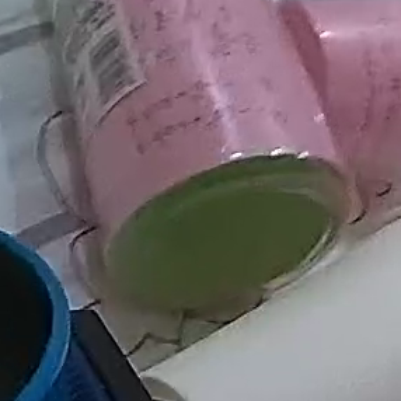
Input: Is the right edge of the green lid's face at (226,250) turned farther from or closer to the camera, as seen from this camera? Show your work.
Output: Normal (right, down, forward): (0.24, 0.80, -0.55)
Result: Farther
